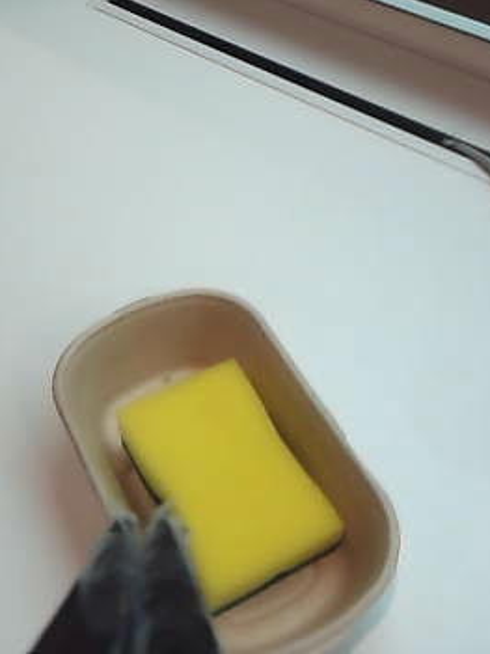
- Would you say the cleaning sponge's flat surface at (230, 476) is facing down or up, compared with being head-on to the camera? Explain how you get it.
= Normal (right, down, forward): [-0.01, -0.60, -0.80]
Result: Up.
